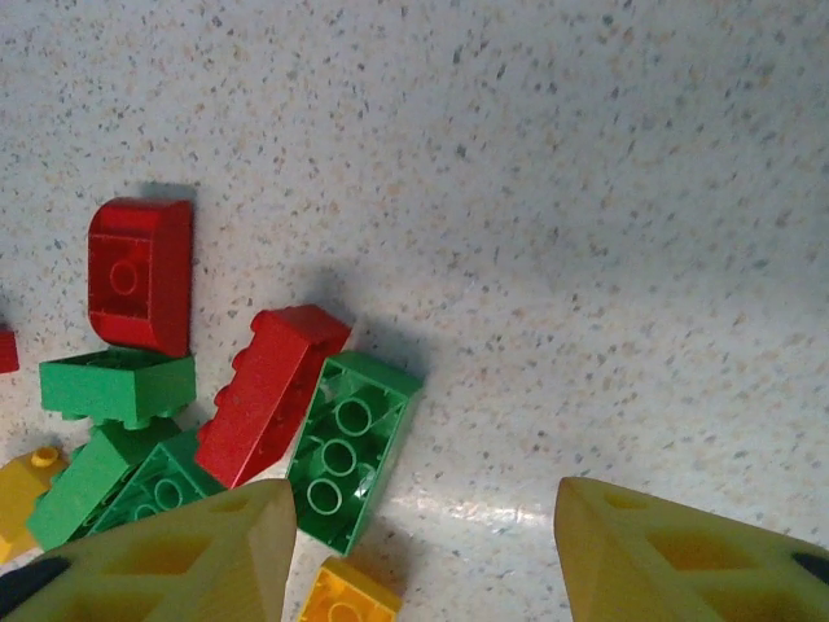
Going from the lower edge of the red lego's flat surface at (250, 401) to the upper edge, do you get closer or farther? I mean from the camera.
Closer.
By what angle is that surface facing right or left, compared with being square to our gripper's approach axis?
17° left.
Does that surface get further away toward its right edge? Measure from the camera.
No.
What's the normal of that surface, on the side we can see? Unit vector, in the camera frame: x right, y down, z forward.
x=-0.28, y=0.08, z=-0.96
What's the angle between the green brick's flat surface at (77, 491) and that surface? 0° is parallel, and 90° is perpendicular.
1°.
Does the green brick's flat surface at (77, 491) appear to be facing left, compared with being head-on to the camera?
Yes.
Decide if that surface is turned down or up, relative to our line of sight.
Down.
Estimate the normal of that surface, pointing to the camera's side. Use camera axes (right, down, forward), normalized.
x=-0.27, y=0.10, z=-0.96
